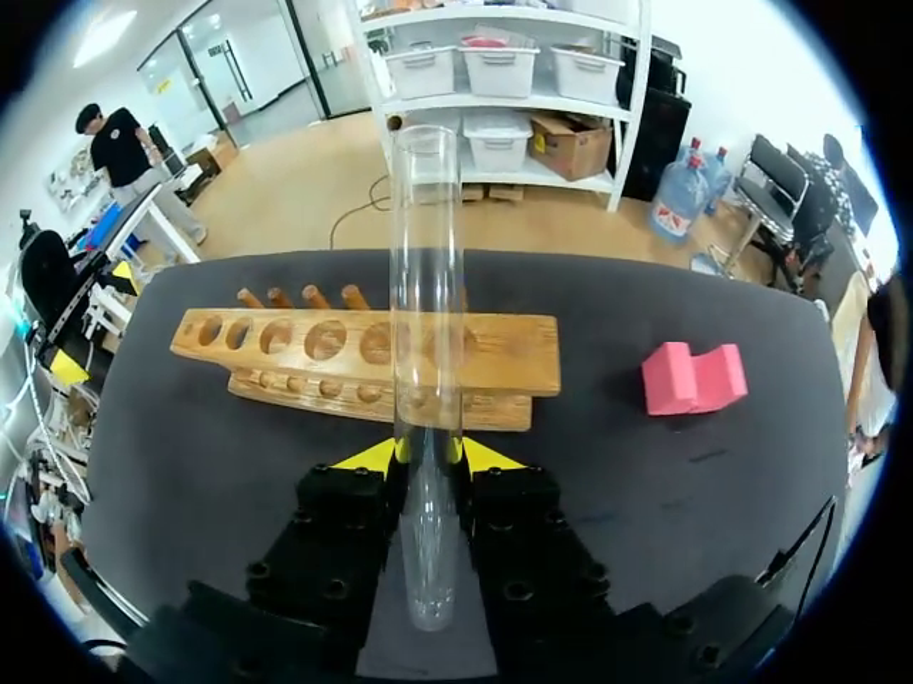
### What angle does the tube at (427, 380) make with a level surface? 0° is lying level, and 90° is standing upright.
25 deg

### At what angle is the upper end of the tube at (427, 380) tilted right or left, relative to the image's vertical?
Left by 1 deg

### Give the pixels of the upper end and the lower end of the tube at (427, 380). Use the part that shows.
(427, 126) and (433, 630)

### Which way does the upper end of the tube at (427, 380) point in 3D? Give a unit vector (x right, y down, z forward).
(-0.01, -1.00, 0.04)

